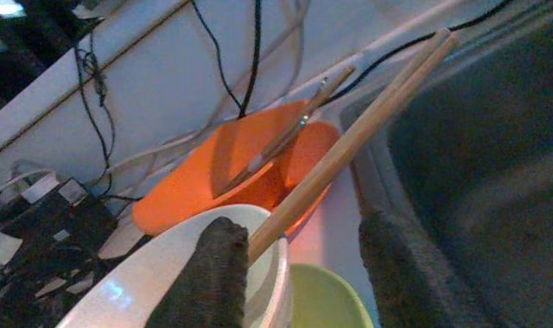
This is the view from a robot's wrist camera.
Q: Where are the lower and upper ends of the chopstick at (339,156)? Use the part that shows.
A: (243,258) and (452,34)
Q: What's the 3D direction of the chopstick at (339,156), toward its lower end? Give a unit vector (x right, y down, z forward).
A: (-0.65, 0.74, 0.16)
